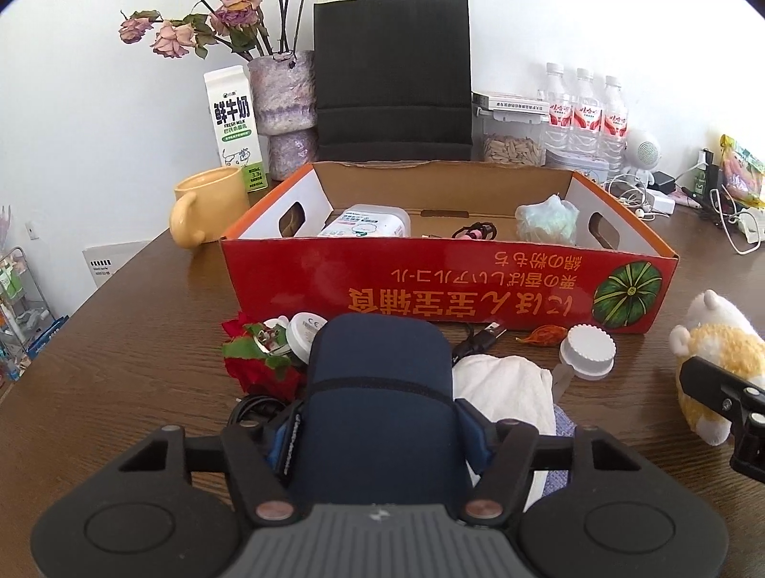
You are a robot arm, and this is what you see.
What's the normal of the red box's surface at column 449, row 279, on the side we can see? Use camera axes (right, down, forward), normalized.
x=-0.10, y=0.58, z=-0.81
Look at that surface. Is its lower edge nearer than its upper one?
No.
